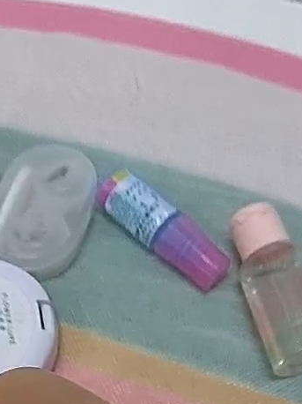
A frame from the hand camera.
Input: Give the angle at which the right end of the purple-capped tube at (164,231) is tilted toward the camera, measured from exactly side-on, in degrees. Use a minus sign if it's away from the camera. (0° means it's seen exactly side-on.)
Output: 10
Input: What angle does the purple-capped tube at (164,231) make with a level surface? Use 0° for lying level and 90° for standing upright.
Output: 8°
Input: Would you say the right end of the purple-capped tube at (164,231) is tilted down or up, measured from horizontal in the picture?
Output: down
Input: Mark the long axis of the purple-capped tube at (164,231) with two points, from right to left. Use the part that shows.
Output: (223,281) and (104,182)
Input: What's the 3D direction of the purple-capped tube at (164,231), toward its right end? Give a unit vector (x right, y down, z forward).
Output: x=0.76, y=0.61, z=-0.22
